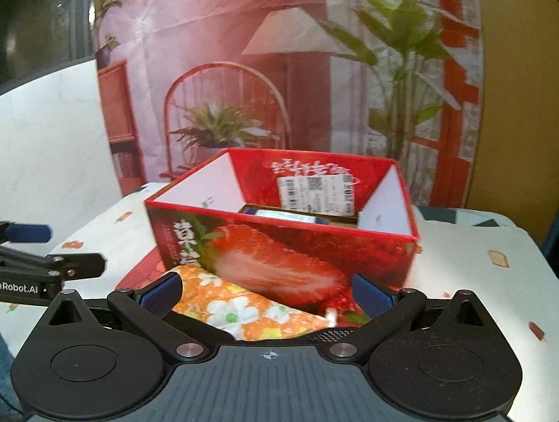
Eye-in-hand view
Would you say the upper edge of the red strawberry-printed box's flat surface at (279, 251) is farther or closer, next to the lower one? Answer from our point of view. closer
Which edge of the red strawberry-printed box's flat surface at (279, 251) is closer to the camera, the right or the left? right
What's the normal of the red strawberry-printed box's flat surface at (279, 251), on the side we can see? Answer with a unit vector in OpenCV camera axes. [-0.31, 0.45, -0.83]
